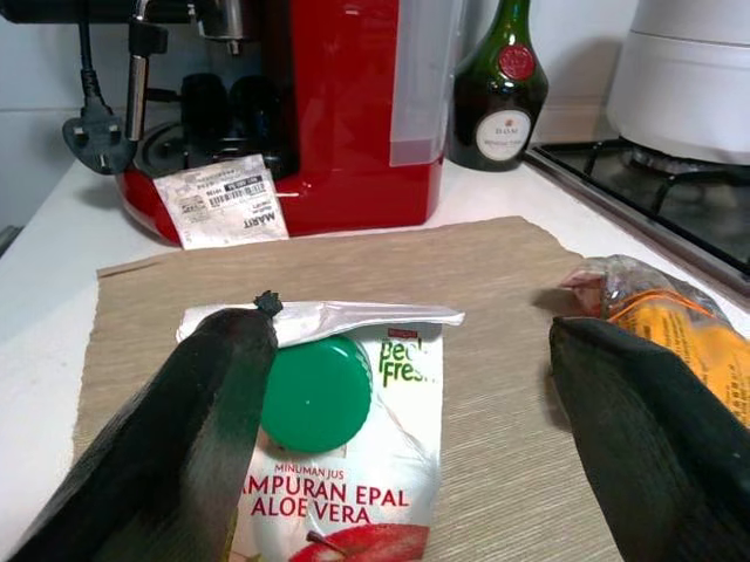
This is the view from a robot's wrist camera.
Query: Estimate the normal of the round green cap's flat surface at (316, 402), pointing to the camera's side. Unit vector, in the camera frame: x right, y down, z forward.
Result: (0.09, 0.05, -0.99)
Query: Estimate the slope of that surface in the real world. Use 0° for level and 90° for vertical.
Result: 60 degrees.
